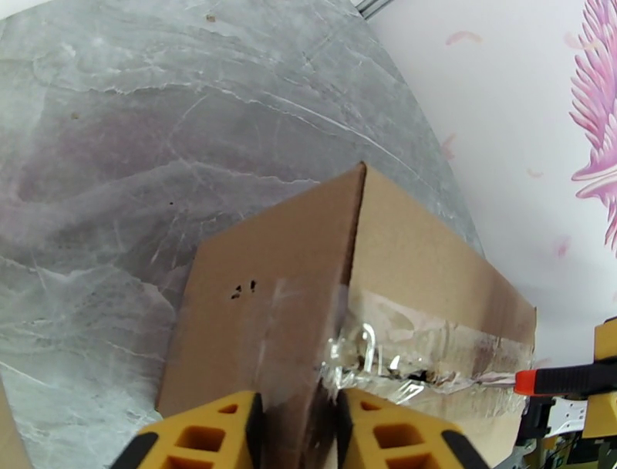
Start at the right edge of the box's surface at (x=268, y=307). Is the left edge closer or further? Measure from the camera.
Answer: Further
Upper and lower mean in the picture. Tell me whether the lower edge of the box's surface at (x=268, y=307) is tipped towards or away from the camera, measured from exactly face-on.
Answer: Towards
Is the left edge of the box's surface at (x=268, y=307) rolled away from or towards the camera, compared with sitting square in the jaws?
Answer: Away
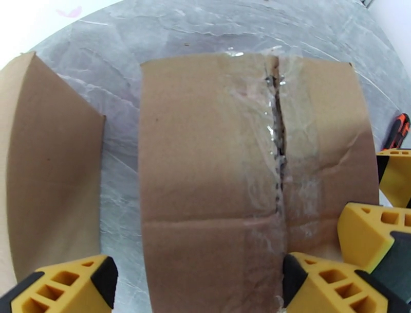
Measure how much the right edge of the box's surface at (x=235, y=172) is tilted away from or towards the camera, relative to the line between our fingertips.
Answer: Towards by 3 deg
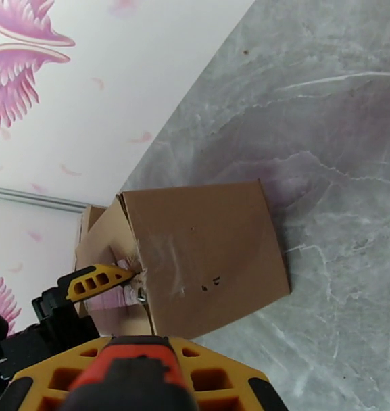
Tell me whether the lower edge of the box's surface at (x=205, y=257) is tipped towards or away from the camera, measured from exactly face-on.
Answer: Towards
